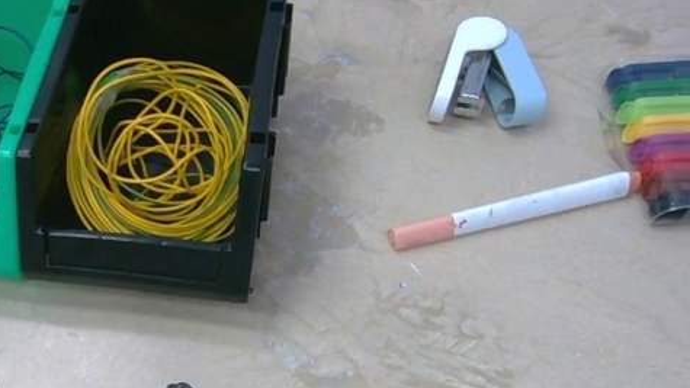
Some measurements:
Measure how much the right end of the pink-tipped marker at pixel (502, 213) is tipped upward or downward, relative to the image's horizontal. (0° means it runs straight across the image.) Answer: 13° up.
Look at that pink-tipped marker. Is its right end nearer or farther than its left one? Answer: Farther.
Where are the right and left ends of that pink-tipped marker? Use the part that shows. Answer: (640, 180) and (388, 241)
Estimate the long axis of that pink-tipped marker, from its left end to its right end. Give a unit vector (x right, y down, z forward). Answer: [0.93, -0.21, 0.30]
